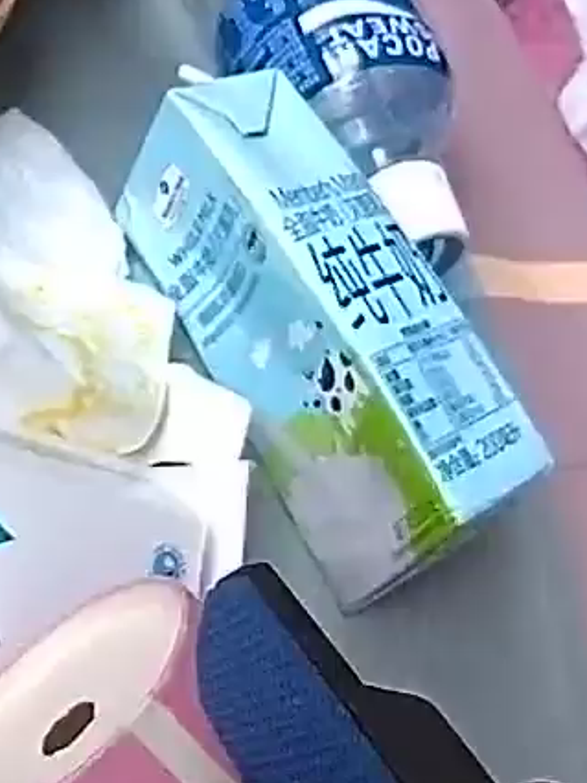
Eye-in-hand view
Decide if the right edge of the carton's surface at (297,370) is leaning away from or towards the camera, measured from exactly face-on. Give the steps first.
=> Normal (right, down, forward): x=-0.71, y=0.25, z=-0.66
Result: towards the camera
